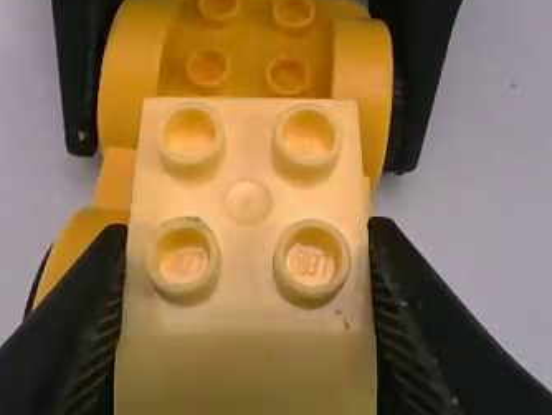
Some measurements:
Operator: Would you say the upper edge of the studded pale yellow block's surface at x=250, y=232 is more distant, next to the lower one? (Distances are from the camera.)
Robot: Yes
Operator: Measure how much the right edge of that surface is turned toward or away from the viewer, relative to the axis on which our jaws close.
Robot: 0 degrees
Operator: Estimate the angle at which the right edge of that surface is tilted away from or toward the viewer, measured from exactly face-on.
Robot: 0 degrees
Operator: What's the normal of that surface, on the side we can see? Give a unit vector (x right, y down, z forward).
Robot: x=0.03, y=-0.38, z=-0.93
